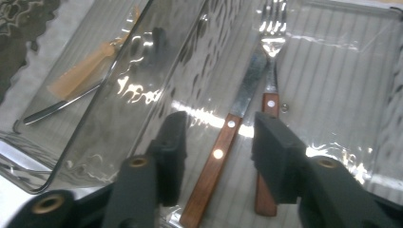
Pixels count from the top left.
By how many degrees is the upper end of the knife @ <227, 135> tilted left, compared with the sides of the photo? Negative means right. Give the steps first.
Ends: upper <266, 47>; lower <186, 227>
Result: -24

